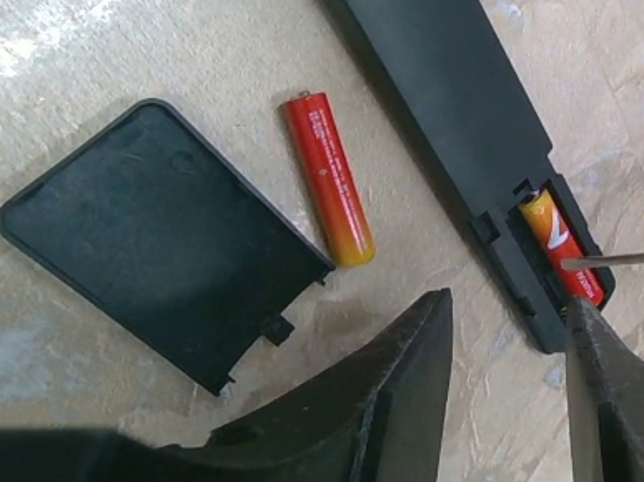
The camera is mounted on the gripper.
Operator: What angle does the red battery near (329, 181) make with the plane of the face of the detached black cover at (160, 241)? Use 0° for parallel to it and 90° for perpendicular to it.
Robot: 2 degrees
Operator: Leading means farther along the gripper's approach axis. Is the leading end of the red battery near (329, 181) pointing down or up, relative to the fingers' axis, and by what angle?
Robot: 55 degrees up
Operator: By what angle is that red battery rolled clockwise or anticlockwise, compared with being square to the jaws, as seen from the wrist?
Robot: 18 degrees anticlockwise
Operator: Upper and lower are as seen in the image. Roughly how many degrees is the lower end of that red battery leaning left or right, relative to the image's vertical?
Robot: 18 degrees right
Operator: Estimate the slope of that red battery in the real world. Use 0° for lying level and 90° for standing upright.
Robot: 1 degree
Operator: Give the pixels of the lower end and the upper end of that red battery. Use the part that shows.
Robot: (357, 265) and (301, 94)
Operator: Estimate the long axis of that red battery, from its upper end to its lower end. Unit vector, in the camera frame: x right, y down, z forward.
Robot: (0.31, 0.93, 0.18)
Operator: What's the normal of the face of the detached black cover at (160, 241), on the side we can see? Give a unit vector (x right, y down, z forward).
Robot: (0.38, 0.09, -0.92)
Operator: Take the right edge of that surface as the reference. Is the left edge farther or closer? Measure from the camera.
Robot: closer
